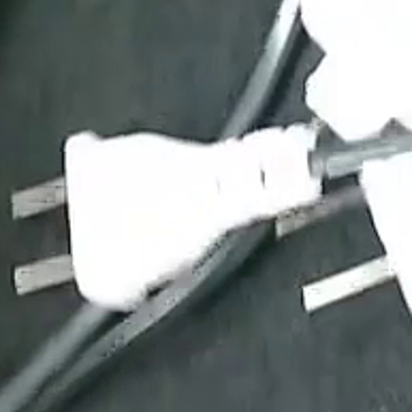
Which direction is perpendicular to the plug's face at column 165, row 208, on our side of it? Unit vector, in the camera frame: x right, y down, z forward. (-0.16, 0.32, -0.93)
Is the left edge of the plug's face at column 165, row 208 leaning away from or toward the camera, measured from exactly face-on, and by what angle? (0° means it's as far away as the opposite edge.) 12° away from the camera
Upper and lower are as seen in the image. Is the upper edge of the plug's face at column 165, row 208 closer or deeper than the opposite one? Closer
